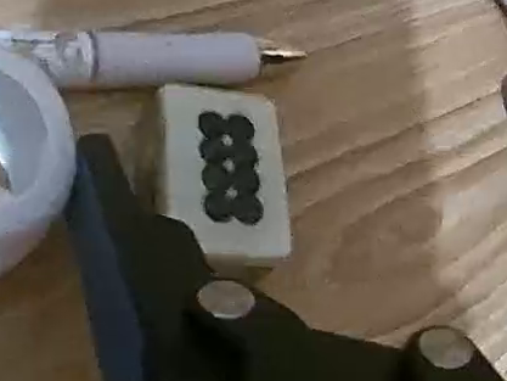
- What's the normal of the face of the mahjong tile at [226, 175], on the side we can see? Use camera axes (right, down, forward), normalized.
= [0.47, -0.42, -0.78]
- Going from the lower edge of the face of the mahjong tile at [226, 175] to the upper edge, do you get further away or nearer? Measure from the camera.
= further away
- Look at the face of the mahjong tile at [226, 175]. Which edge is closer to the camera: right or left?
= the left edge
